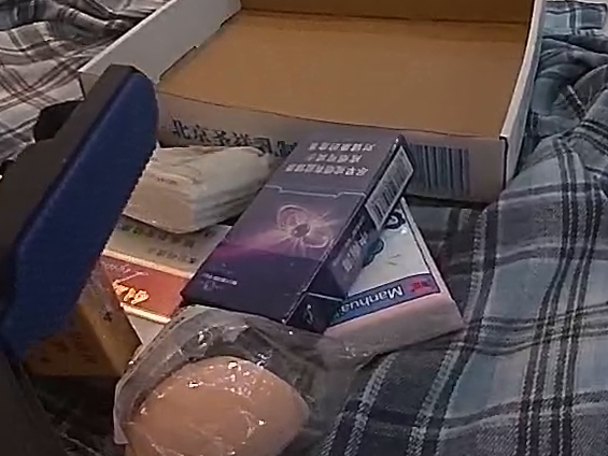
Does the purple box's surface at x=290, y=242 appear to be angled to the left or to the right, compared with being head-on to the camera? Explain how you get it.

Normal (right, down, forward): x=-0.40, y=-0.68, z=-0.62
Result: left

